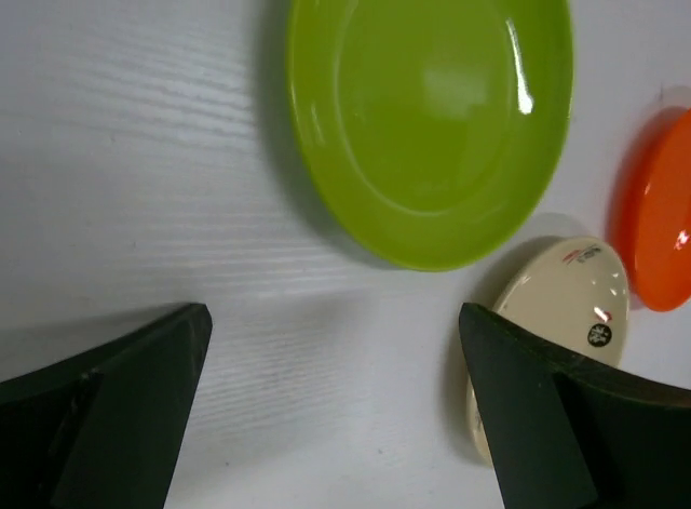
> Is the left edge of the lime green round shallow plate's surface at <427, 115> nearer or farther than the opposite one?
nearer
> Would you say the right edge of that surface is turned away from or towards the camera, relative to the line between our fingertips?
away
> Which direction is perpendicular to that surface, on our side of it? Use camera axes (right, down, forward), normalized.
[0.50, 0.20, -0.84]
